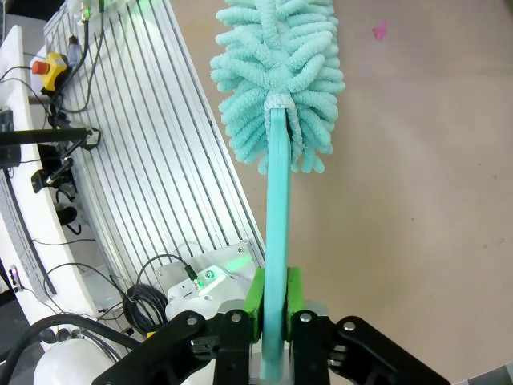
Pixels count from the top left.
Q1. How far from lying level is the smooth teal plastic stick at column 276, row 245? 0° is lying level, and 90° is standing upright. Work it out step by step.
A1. Ends: lower column 270, row 380; upper column 279, row 109
Axis, upper to lower (right, down, forward): (-0.04, 0.98, -0.17)
Up: (-0.35, 0.18, -0.92)
Result: 20°

